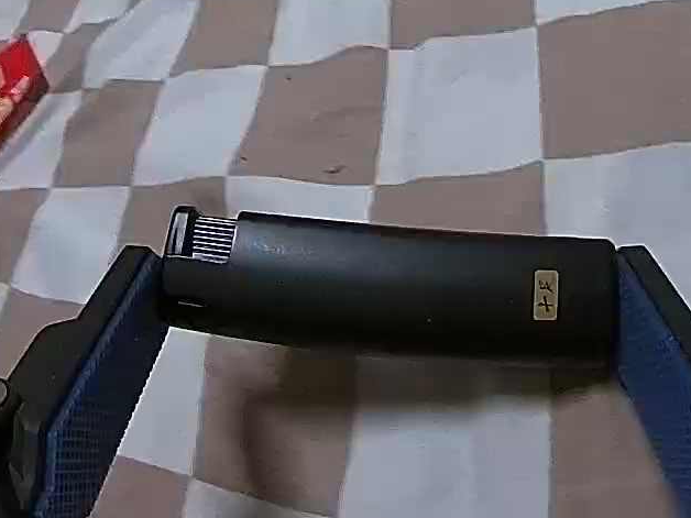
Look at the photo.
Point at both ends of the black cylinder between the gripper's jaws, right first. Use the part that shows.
(617, 301) and (162, 268)
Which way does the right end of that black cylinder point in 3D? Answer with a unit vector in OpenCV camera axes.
(0.99, 0.08, -0.12)
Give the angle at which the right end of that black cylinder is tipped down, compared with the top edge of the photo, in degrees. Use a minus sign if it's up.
4
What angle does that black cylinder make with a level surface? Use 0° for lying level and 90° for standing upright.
20°
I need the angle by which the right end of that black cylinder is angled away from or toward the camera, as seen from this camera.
4° toward
